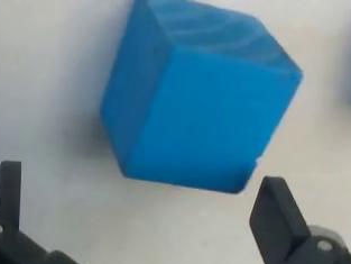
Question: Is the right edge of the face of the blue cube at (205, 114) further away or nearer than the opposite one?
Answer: Further away.

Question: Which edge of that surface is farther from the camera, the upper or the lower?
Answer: Lower.

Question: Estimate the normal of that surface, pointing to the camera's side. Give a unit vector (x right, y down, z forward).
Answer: x=0.21, y=0.52, z=-0.83

